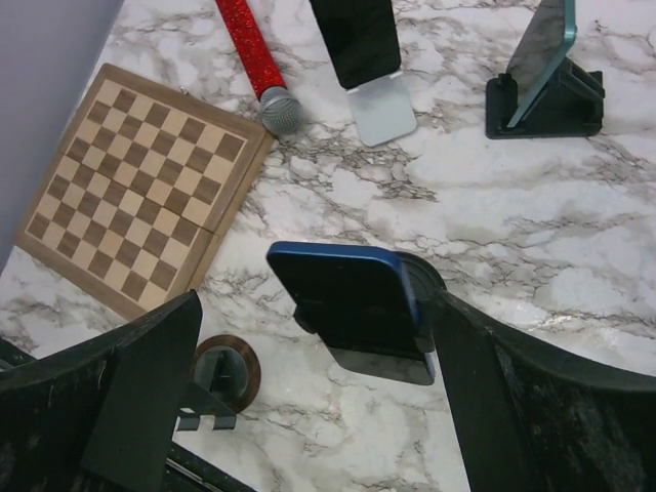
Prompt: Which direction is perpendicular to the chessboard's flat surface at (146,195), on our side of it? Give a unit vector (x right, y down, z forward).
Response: [-0.25, -0.17, -0.95]

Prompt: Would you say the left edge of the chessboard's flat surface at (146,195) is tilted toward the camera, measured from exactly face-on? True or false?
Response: False.

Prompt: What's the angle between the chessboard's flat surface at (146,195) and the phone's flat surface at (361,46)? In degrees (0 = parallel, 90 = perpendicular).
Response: 76°.

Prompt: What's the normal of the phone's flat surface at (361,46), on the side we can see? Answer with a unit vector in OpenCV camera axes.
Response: [0.17, 0.88, -0.44]

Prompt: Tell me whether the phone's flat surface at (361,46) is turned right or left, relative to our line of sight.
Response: Right.

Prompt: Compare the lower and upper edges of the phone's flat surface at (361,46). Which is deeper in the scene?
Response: Lower.

